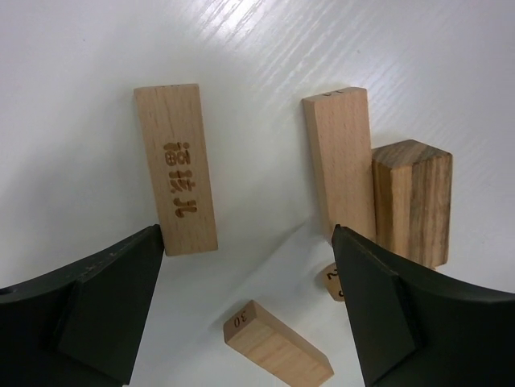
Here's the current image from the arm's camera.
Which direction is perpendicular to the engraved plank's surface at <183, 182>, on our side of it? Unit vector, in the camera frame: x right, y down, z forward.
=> [0.16, 0.37, -0.91]
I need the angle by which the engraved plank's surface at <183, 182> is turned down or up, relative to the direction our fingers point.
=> 28 degrees up.
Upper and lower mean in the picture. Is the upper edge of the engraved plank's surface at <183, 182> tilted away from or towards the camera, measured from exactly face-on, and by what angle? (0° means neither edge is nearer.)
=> 20 degrees towards.
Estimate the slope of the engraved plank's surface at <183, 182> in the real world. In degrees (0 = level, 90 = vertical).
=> 0 degrees.
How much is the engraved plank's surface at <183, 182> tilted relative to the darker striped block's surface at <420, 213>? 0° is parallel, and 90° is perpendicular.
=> 2 degrees.
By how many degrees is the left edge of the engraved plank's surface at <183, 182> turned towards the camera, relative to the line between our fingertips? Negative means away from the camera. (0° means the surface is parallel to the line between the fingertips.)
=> 9
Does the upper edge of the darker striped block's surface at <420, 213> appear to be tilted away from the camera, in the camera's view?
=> Nope.
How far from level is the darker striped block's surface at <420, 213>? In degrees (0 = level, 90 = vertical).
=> 2 degrees.
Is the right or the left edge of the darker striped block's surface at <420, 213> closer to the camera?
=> Left.
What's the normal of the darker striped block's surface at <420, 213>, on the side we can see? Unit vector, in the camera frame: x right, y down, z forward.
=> [0.17, 0.35, -0.92]
